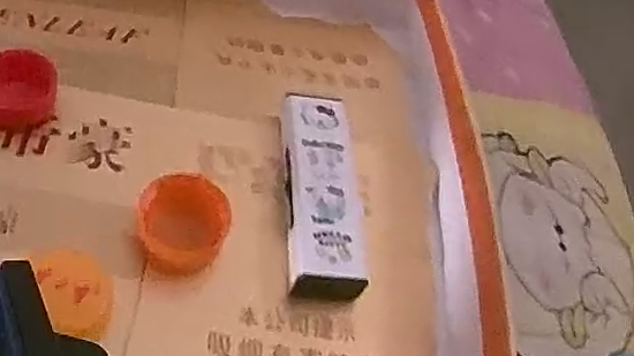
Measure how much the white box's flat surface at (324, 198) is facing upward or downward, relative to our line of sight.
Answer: 38 degrees upward
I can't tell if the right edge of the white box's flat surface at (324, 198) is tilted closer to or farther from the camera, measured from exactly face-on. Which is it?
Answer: Farther from the camera
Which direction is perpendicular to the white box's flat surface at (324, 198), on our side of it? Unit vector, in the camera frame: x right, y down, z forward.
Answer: [0.26, -0.61, -0.74]
